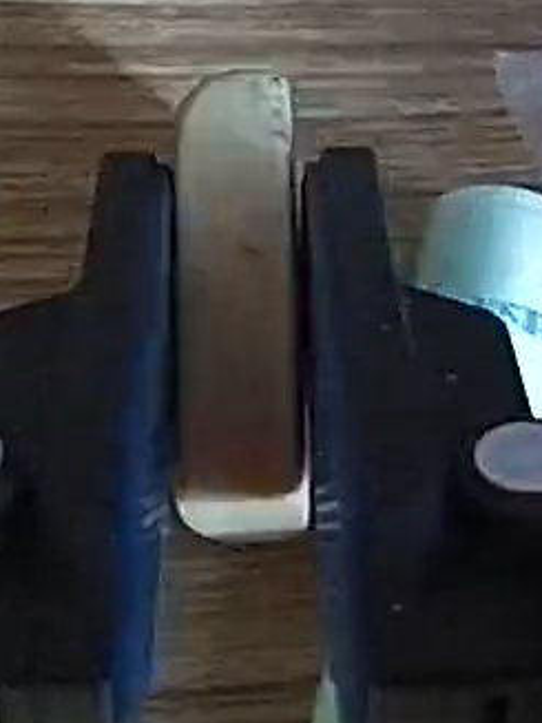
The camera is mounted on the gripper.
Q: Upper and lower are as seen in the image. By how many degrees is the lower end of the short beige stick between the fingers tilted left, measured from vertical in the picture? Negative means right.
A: -1
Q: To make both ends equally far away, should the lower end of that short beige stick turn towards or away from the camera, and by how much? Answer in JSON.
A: {"turn": "away", "degrees": 32}
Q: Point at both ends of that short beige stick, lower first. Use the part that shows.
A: [243, 543] and [231, 71]
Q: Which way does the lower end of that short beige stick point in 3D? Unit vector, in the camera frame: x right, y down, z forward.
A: (0.04, 0.88, -0.47)
